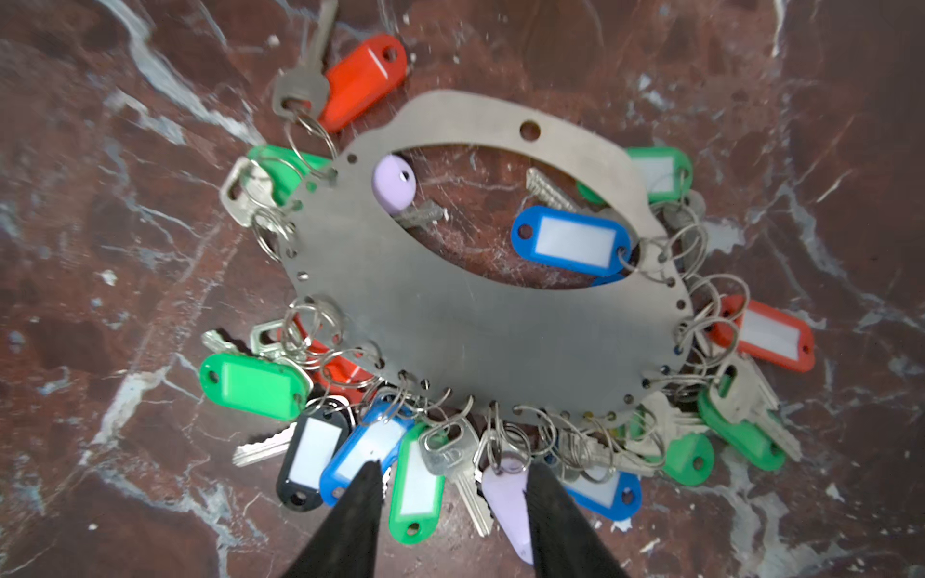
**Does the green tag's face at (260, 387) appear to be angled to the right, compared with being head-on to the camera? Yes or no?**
no

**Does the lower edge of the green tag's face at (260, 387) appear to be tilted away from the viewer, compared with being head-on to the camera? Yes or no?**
yes

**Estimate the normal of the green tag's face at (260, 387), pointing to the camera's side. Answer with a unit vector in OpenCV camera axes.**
[-0.08, 0.09, -0.99]

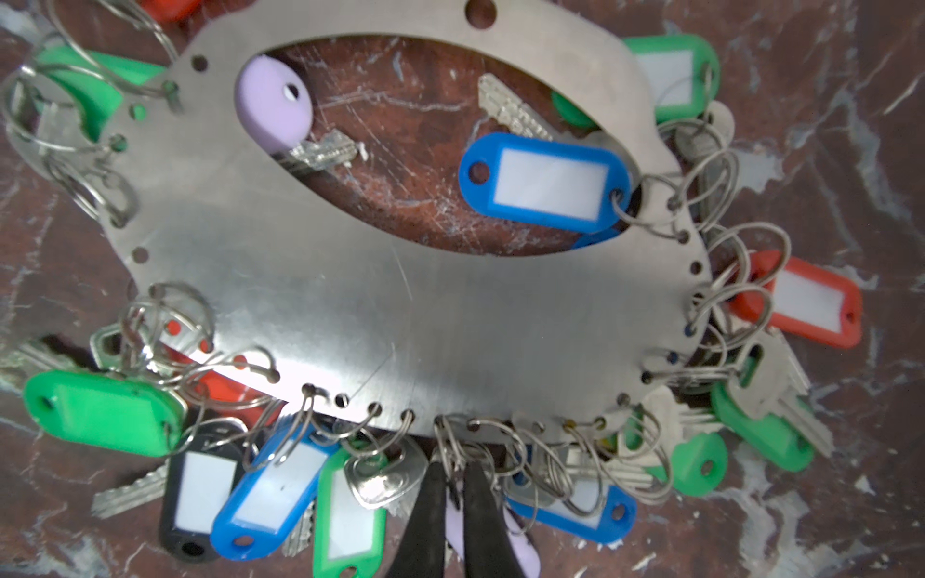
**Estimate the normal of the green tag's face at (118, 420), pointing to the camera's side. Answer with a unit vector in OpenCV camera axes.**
[-0.04, 0.23, -0.97]

